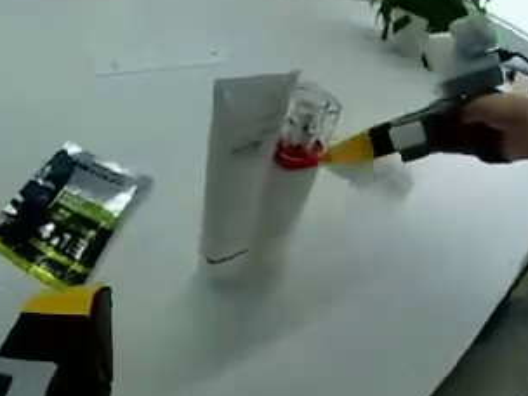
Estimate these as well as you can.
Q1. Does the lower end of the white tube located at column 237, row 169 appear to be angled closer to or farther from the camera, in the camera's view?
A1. Farther

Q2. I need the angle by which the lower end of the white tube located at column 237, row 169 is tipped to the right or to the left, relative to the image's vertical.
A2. 10 degrees left

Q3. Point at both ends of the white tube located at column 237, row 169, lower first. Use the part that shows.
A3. column 222, row 276 and column 258, row 62

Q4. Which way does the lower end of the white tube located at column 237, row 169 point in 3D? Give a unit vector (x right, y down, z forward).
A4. [-0.17, 0.73, 0.66]

